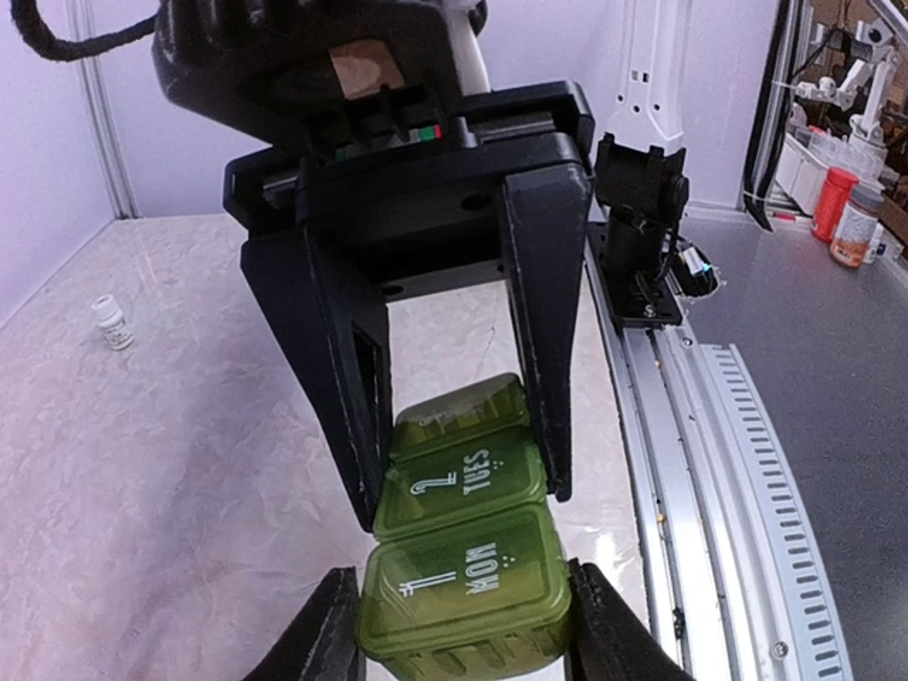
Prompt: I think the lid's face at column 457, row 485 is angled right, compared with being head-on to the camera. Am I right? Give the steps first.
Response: Normal (right, down, forward): x=-0.35, y=-0.85, z=-0.38
Result: No.

